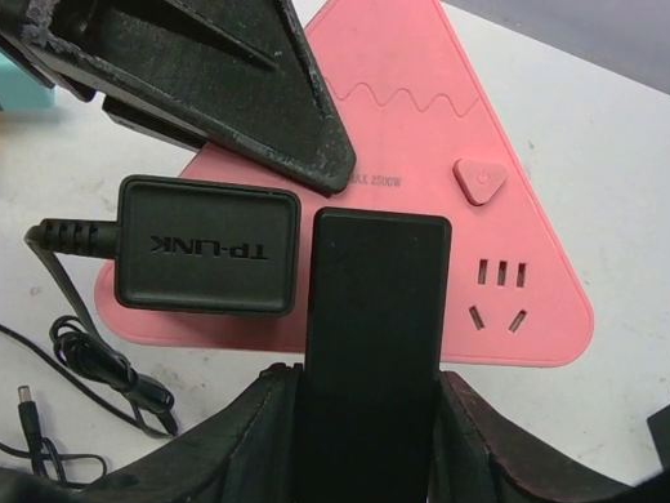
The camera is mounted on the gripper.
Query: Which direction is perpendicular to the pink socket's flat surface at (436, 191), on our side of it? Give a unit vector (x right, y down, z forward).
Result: x=0.12, y=-0.04, z=-0.99
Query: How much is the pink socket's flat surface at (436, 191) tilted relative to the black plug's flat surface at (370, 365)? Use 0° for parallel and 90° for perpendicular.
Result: 9°
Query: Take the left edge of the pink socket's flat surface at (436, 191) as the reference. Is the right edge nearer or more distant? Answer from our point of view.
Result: More distant
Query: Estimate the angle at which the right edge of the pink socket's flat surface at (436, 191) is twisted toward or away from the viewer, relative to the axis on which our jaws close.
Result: Away by 10°
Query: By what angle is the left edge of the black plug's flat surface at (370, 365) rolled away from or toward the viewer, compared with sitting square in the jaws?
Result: Toward by 2°
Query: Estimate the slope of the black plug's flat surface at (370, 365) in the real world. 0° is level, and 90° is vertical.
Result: 38°
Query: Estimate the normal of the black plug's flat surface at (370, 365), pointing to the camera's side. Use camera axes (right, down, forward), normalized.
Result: x=-0.03, y=0.02, z=-1.00
